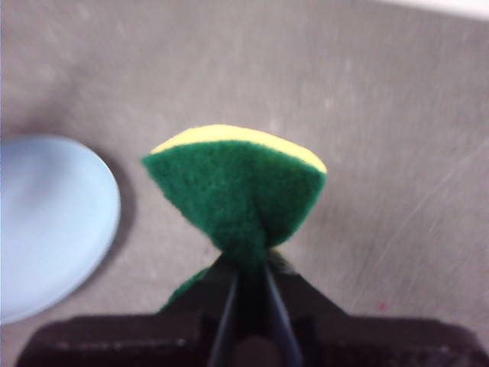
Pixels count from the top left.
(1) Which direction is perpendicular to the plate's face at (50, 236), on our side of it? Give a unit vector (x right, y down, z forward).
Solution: (0.03, -0.48, -0.87)
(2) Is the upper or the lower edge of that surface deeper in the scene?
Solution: upper
